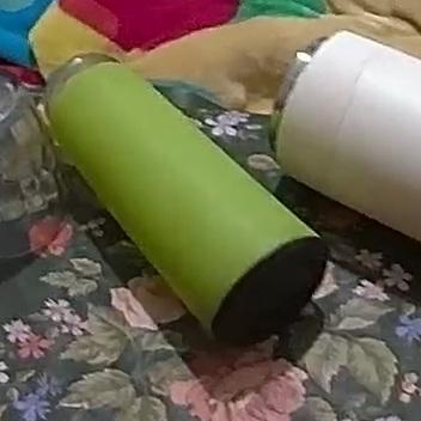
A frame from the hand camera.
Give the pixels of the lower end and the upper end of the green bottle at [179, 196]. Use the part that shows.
[295, 321] and [66, 67]
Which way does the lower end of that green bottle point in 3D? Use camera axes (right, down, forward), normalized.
[0.57, 0.61, -0.55]
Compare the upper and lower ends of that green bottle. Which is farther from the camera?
Upper.
